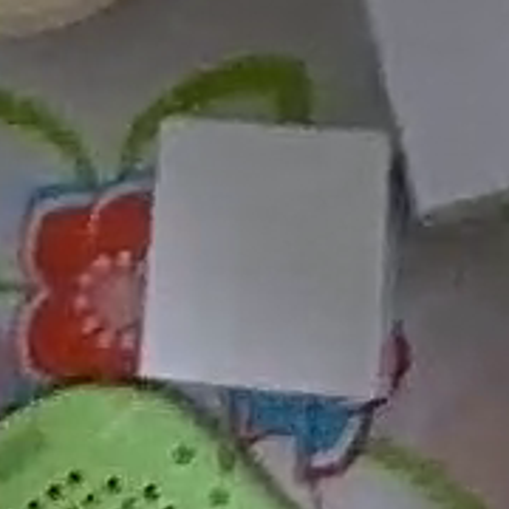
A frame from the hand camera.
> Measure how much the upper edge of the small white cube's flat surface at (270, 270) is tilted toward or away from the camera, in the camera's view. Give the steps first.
Normal (right, down, forward): [-0.18, -0.09, -0.98]
Result: away by 5 degrees
